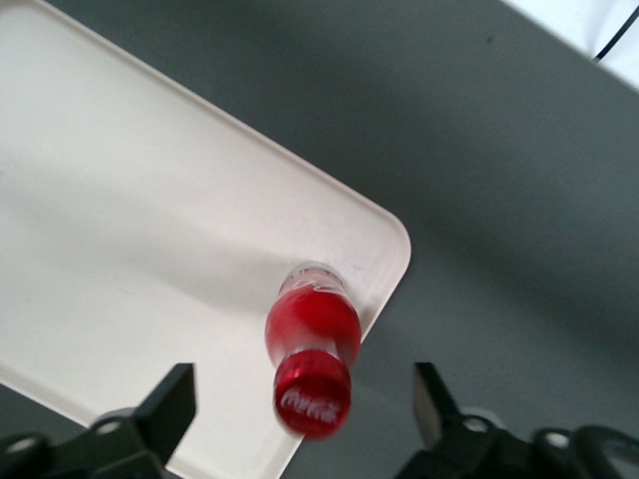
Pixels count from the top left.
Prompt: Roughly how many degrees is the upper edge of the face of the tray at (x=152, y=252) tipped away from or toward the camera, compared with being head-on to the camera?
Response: 5 deg toward the camera

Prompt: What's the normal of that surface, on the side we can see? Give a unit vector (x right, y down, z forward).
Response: x=0.06, y=0.05, z=-1.00

